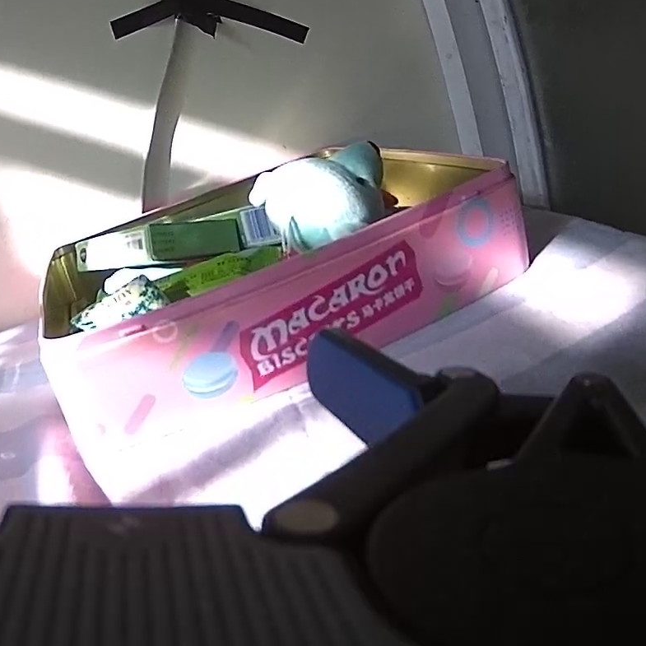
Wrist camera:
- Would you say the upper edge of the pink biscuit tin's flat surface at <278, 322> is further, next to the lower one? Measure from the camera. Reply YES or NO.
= NO
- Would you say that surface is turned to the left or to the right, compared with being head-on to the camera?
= to the right
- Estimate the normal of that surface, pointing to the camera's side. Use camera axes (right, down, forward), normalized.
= (0.39, 0.30, -0.87)
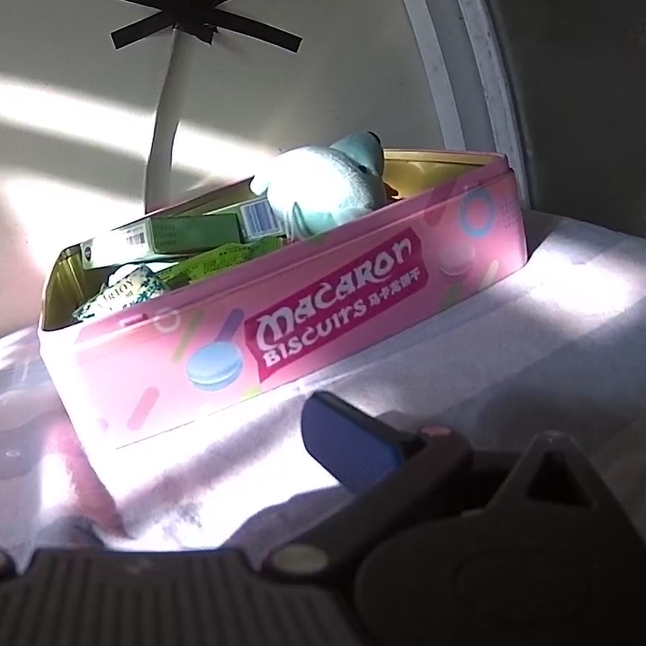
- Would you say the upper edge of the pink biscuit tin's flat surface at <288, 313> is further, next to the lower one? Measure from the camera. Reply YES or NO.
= NO
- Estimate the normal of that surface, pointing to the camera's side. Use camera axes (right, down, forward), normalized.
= (0.41, 0.30, -0.86)
